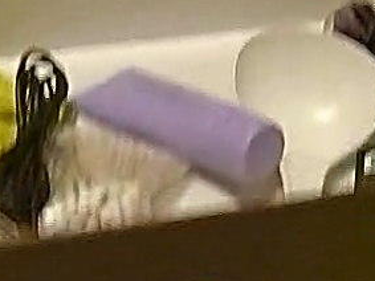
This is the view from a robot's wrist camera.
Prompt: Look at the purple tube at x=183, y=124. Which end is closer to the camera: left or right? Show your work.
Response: Ends: right x=285, y=172; left x=81, y=78
Axis, left to right (right, down, forward): x=0.69, y=0.33, z=-0.65
Result: Right

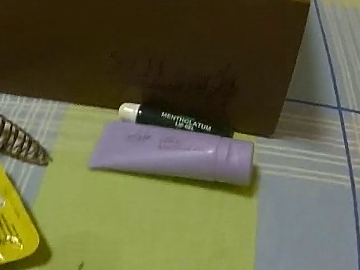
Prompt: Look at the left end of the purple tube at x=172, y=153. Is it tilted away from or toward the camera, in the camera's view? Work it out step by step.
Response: Ends: left x=91, y=142; right x=252, y=166
Axis, right to left (right, down, forward): x=-0.95, y=-0.12, z=0.28
Result: Away

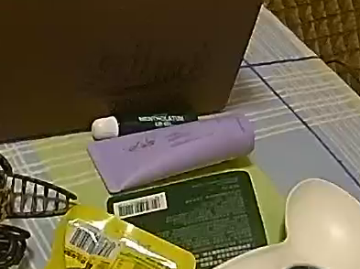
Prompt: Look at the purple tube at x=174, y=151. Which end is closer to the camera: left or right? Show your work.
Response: Ends: right x=253, y=129; left x=95, y=173
Axis, left to right (right, down, forward): x=0.91, y=-0.25, z=0.34
Result: Left

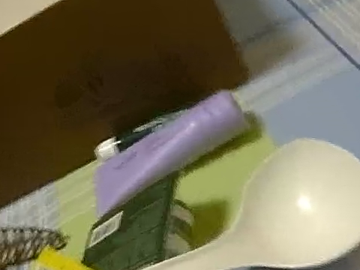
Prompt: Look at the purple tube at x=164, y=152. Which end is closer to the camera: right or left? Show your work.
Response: Ends: right x=239, y=106; left x=89, y=199
Axis, left to right (right, down, forward): x=0.81, y=-0.50, z=-0.31
Result: Right

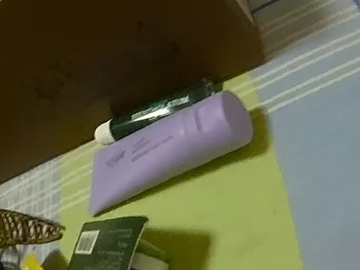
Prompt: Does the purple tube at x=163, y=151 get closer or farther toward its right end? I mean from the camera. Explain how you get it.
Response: Ends: right x=247, y=110; left x=79, y=194
Axis, left to right (right, down, forward): x=0.73, y=-0.38, z=-0.58
Result: Closer

